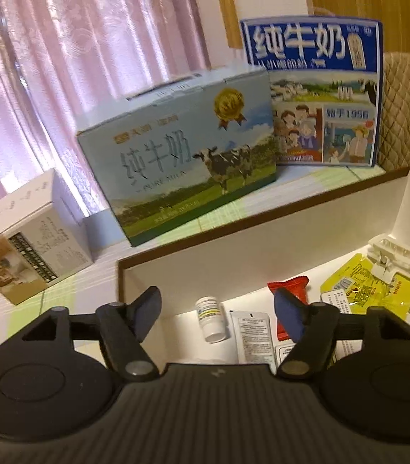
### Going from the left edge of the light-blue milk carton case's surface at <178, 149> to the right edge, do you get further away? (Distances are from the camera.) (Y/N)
Y

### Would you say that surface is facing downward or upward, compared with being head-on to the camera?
Downward

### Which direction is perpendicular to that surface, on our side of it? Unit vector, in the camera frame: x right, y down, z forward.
x=0.40, y=0.58, z=-0.71

